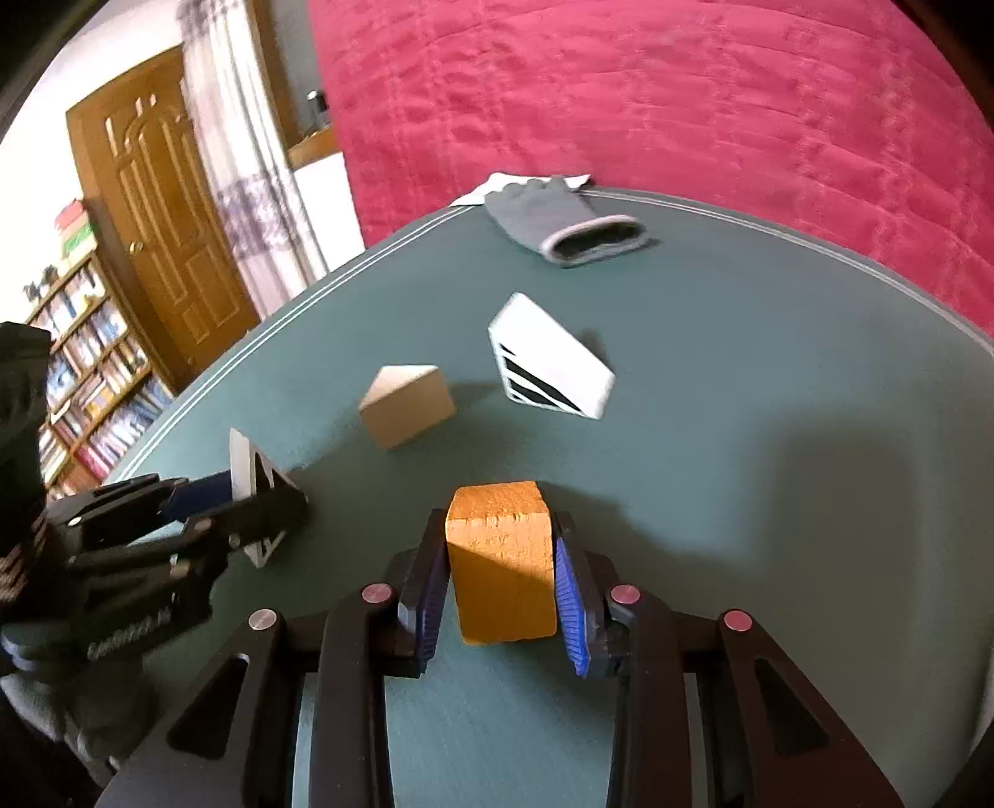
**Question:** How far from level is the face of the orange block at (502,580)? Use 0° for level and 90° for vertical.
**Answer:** 45 degrees

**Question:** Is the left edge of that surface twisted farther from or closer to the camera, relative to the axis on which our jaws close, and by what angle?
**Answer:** farther by 1 degree

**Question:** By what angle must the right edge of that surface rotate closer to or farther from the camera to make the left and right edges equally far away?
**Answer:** 0 degrees

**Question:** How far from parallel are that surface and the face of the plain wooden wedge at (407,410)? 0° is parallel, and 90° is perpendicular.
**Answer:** 49 degrees

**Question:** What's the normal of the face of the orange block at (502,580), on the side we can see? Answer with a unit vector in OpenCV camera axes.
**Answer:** (-0.02, 0.01, -1.00)

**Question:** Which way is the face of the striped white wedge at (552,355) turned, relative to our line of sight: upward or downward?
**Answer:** up

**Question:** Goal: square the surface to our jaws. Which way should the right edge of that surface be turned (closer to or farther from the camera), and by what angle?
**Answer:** turn it closer to the camera by 27 degrees

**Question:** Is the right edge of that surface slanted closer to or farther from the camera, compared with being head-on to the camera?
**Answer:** farther

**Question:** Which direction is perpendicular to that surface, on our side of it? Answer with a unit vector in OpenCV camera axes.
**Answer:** (0.46, -0.31, -0.83)

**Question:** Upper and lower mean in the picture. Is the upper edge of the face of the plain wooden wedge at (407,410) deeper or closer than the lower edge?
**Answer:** closer

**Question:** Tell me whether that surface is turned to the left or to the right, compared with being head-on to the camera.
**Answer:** right

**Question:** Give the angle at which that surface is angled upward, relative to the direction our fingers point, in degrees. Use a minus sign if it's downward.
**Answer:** -29

